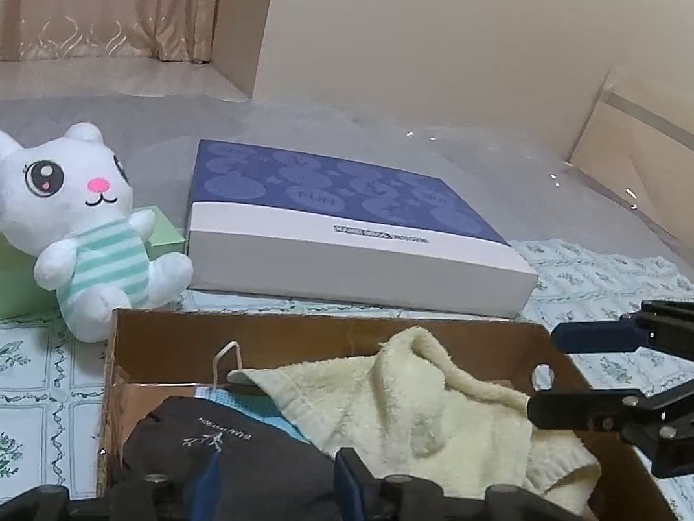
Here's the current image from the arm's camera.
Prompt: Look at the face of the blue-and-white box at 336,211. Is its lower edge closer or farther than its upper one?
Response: Closer

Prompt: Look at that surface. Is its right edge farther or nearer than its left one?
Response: Farther

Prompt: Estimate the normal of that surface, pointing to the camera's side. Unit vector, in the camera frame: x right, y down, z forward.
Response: [0.25, -0.85, -0.46]

